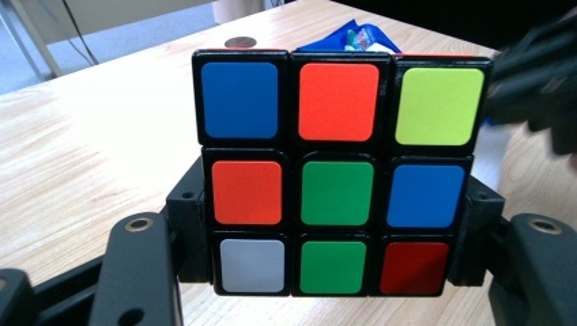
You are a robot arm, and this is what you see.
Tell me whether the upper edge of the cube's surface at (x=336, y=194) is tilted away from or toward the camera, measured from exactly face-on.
Toward the camera.
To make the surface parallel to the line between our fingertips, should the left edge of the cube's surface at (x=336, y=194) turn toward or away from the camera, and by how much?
Turn it toward the camera by 3°.
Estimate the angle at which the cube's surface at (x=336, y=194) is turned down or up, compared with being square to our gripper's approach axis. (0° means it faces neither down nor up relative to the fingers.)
Down by 3°.
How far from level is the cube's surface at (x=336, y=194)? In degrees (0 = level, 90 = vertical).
65°.
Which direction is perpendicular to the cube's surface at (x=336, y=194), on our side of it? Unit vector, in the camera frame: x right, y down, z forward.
[-0.06, 0.35, -0.93]
